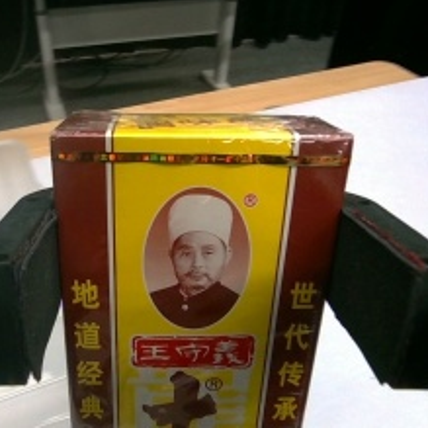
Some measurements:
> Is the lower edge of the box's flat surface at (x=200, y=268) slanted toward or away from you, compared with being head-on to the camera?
away from me
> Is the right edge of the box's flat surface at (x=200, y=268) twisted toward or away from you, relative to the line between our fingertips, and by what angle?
1 deg toward me
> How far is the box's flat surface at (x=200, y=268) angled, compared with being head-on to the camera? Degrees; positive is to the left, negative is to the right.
-5
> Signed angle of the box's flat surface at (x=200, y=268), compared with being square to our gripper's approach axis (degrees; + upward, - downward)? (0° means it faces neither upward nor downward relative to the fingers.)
-1
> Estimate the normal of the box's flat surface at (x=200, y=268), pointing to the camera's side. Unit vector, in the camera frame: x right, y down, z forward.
x=0.11, y=0.36, z=-0.93
